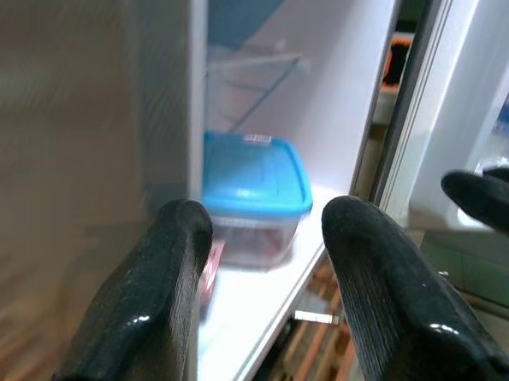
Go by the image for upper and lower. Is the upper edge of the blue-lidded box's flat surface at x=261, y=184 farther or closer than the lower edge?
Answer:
farther
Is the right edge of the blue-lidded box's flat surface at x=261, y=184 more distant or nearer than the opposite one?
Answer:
more distant
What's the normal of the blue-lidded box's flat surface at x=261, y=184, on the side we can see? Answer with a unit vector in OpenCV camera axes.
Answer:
x=0.09, y=-0.86, z=-0.50
